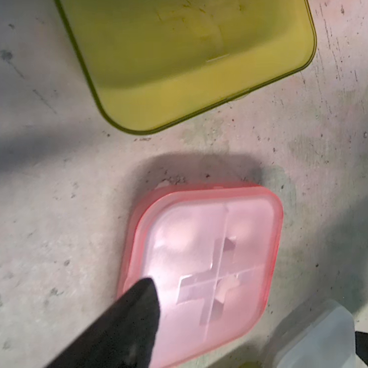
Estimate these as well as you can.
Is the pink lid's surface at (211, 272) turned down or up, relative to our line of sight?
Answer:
Down
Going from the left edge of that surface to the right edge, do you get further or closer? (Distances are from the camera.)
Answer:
Further
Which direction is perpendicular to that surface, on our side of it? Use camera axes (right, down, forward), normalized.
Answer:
[0.39, 0.36, -0.85]
